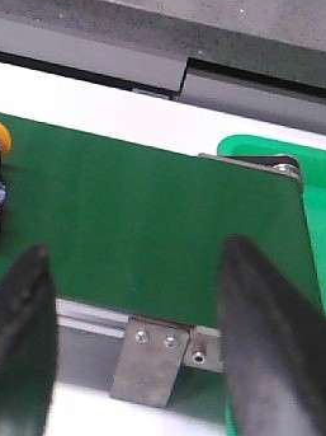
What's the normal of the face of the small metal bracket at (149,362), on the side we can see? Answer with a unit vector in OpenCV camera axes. x=-0.08, y=0.66, z=-0.74
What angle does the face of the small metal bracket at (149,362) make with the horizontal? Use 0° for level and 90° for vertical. 86°
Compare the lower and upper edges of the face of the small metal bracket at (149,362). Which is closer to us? Upper
